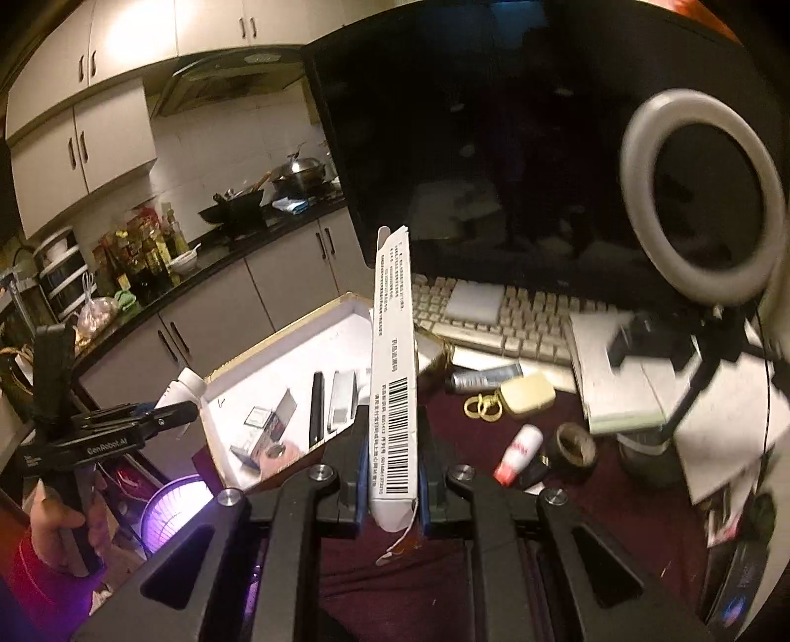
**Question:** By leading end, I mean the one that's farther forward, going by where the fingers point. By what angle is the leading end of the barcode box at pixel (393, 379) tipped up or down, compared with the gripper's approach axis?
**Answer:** up by 44 deg

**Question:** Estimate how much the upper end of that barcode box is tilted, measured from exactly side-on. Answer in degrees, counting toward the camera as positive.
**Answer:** -30

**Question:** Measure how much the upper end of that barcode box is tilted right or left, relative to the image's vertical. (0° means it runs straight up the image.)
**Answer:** right by 1 deg

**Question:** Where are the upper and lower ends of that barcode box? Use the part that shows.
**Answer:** (394, 226) and (392, 531)

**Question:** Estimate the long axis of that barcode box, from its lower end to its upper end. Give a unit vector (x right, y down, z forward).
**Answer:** (0.01, -0.83, 0.55)

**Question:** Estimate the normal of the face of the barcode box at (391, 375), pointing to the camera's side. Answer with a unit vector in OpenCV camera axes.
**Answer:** (-0.51, -0.48, -0.71)

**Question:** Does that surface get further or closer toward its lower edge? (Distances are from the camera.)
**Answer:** closer

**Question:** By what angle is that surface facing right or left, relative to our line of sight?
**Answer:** left by 34 deg

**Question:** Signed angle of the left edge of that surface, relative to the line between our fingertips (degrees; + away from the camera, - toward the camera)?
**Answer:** 31

